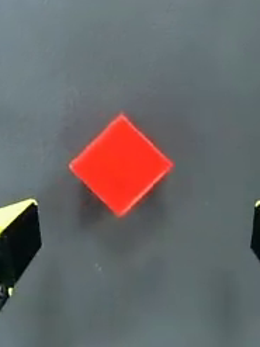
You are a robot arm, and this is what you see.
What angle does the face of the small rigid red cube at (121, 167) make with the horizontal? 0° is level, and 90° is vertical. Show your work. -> Normal (right, down, forward): [0.03, 0.12, -0.99]
Up: [0.00, 0.14, -0.99]
Result: 2°.
